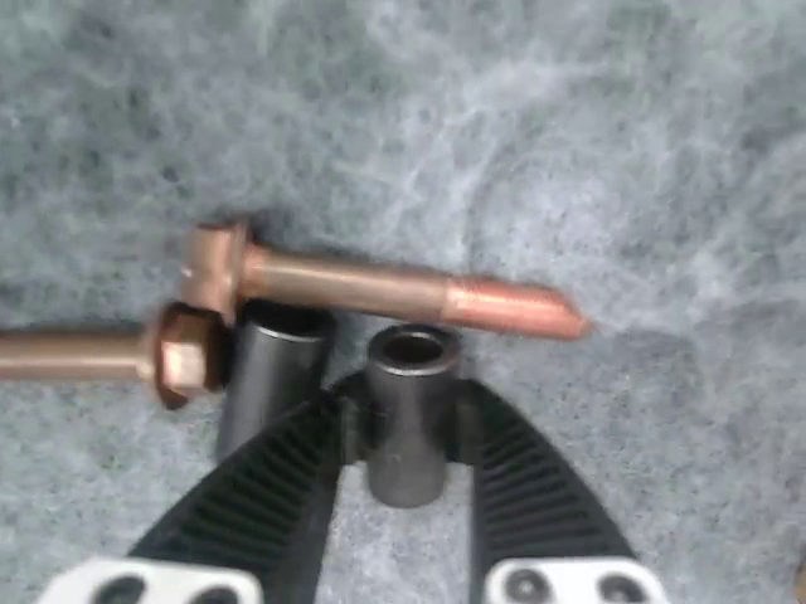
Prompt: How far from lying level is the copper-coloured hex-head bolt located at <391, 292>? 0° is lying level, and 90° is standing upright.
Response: 0 degrees

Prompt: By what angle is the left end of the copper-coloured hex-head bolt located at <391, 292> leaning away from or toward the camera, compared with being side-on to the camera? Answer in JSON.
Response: {"direction": "toward", "degrees": 2}

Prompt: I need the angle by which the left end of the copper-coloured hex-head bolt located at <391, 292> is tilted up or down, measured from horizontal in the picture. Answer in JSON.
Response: {"direction": "up", "degrees": 8}

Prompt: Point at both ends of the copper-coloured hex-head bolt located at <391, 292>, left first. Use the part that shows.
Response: <183, 263> and <592, 320>

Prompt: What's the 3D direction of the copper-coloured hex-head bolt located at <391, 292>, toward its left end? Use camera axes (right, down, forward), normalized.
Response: x=-0.99, y=-0.14, z=-0.06

